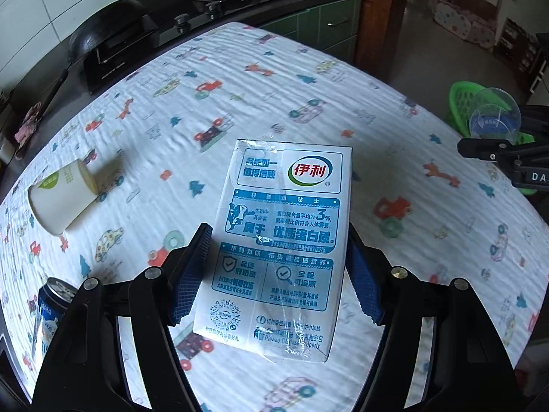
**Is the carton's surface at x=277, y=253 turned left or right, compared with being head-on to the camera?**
Left

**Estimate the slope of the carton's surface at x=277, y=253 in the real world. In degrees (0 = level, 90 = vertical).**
9 degrees

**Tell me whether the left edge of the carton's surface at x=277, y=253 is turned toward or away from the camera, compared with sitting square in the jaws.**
Away from the camera

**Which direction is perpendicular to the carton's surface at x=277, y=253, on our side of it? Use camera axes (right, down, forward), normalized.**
(-0.16, -0.29, -0.94)

